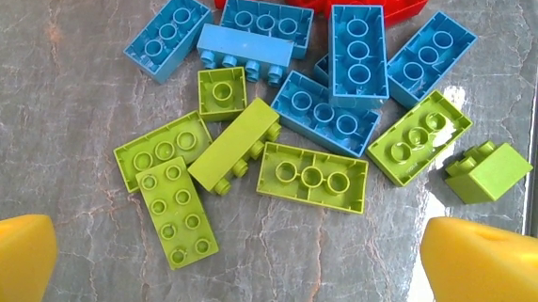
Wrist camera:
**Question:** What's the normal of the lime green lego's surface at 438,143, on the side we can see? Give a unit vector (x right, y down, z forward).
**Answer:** (0.04, -0.14, -0.99)

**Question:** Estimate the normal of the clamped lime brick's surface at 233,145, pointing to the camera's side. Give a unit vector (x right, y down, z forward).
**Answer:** (0.02, -0.17, -0.99)

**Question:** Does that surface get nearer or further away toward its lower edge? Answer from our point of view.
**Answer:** nearer

